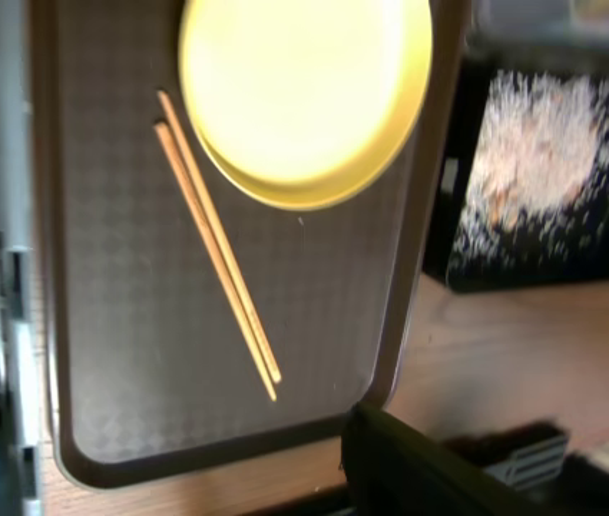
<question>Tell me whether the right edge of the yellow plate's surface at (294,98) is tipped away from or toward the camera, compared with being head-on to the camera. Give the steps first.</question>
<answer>Normal (right, down, forward): x=0.60, y=0.30, z=-0.74
Result: Away</answer>
